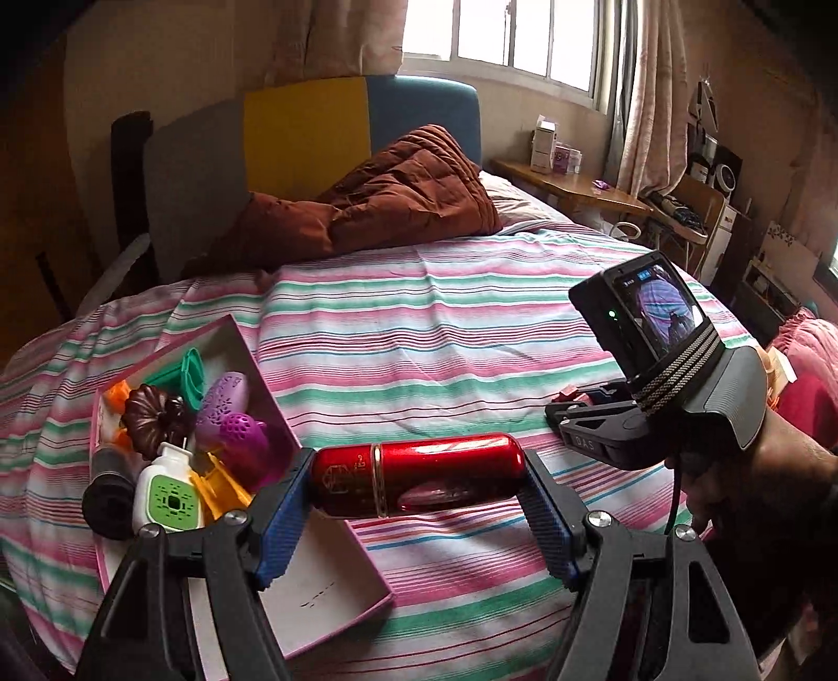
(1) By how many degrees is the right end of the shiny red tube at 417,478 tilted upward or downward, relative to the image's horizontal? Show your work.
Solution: Ends: right 525,462; left 307,486
Result: upward by 6°
